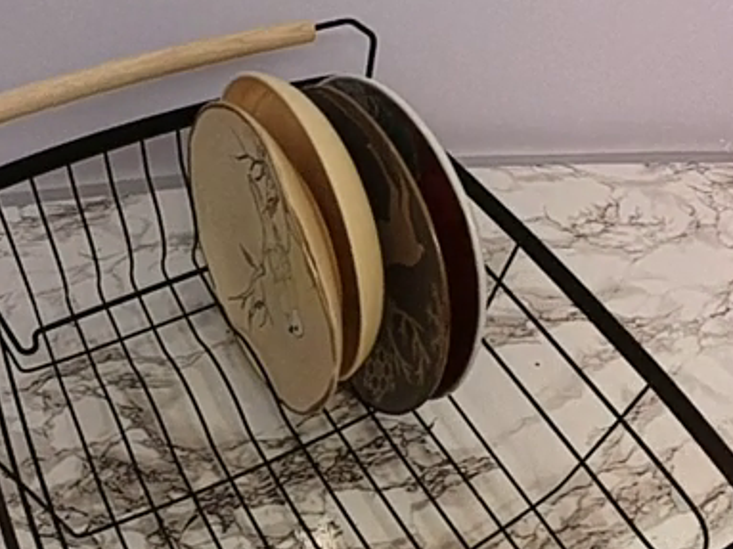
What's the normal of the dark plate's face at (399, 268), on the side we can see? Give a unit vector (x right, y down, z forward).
[-0.77, 0.37, -0.52]
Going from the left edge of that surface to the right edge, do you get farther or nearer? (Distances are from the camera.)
Nearer
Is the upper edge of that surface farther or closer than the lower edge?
Closer
